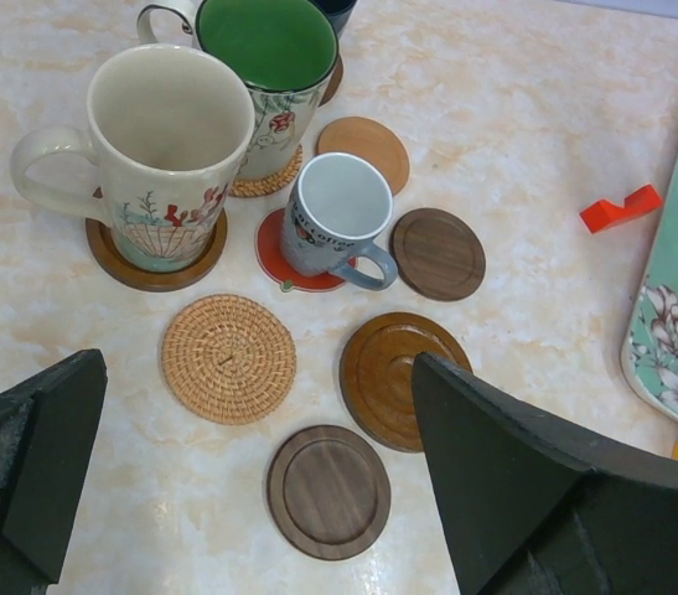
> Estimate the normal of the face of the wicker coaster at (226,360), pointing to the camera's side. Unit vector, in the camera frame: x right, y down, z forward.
[0.36, -0.37, -0.86]
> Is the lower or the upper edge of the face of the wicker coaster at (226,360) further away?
Upper.
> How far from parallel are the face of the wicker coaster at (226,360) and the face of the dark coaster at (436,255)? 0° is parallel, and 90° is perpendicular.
1 degree.
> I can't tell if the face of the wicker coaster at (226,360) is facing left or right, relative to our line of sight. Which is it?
Right.
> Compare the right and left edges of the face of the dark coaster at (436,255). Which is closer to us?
Left.
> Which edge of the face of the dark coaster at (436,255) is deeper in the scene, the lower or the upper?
Upper.
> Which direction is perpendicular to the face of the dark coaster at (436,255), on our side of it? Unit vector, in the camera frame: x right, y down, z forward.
[0.34, -0.37, -0.86]
